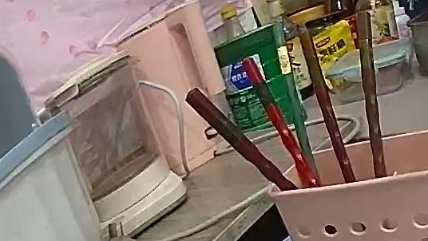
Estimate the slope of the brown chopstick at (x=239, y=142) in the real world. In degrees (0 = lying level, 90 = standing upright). 66°
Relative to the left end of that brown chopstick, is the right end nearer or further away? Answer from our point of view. further away
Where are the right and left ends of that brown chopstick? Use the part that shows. (x=292, y=192) and (x=189, y=91)
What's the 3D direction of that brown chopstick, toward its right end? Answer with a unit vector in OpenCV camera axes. (0.71, 0.66, 0.24)
